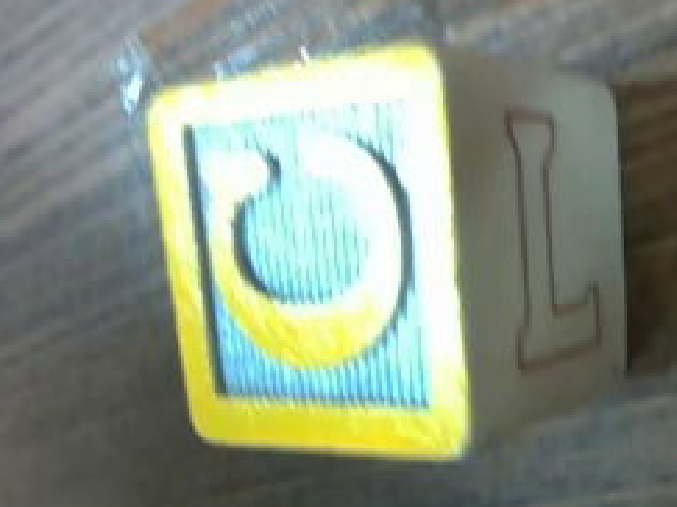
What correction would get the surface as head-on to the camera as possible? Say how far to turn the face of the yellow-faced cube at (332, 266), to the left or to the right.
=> turn it to the right by 40 deg
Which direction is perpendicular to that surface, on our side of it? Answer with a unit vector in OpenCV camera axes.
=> (-0.64, 0.09, -0.76)
